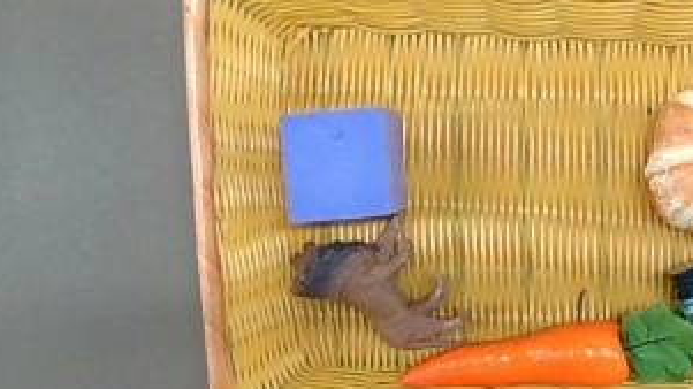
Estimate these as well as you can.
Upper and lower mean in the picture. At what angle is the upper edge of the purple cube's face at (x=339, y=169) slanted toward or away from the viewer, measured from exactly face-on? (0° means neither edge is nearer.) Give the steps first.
Normal (right, down, forward): [-0.20, 0.00, -0.98]
Result: 2 deg away from the viewer
